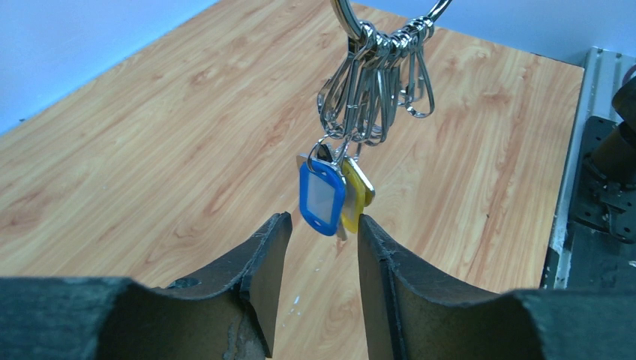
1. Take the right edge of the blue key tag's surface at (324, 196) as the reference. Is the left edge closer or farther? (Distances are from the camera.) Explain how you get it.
Normal (right, down, forward): (-0.53, 0.44, -0.73)
Result: Farther.
